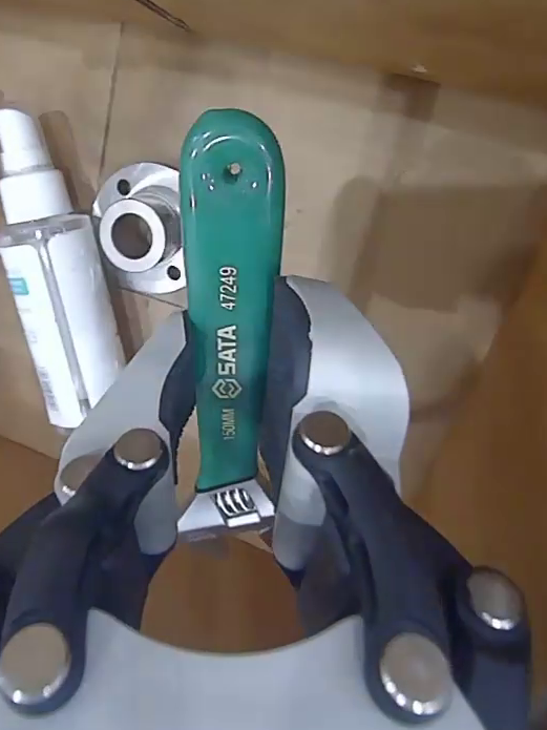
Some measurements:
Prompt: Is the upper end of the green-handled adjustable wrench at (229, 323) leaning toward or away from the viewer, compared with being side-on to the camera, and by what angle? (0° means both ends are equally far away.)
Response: 41 degrees toward

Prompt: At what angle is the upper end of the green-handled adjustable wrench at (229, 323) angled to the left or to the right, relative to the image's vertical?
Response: 0 degrees

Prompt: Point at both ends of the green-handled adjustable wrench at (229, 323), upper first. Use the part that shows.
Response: (230, 109) and (228, 538)

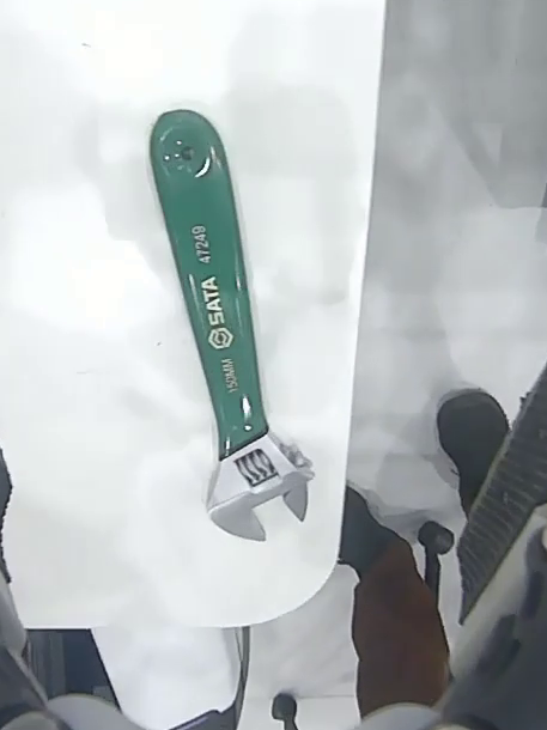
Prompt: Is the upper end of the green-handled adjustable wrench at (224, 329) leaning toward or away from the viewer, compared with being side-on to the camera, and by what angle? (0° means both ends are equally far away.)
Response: 29 degrees toward

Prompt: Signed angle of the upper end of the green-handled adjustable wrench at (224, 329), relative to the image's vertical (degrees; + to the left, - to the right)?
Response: 12

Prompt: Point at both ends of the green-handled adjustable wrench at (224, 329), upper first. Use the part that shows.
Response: (177, 110) and (267, 538)

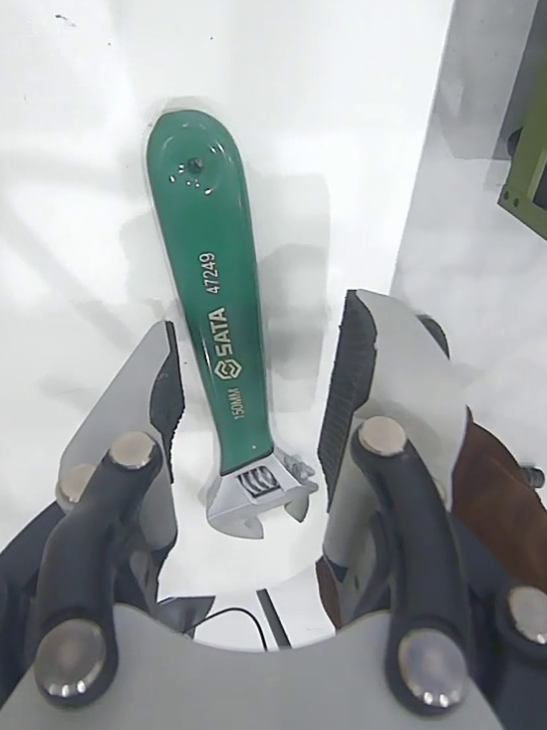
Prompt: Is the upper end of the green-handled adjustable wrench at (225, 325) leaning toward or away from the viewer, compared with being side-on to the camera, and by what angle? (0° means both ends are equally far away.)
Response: 43 degrees toward

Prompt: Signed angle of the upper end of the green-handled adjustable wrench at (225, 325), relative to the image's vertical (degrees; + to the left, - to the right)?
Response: 12

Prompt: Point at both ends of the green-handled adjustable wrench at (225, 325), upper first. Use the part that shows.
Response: (180, 109) and (269, 535)

